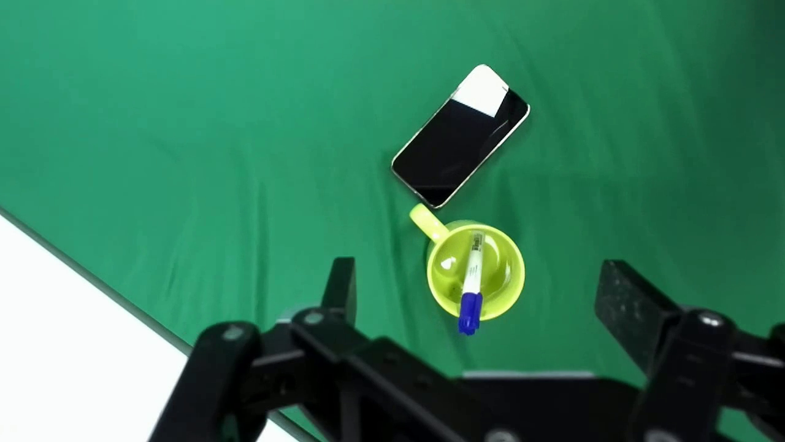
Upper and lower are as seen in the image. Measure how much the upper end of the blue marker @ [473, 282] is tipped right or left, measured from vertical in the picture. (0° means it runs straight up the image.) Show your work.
Ends: upper [478, 230]; lower [468, 335]
Result: 6 degrees right.
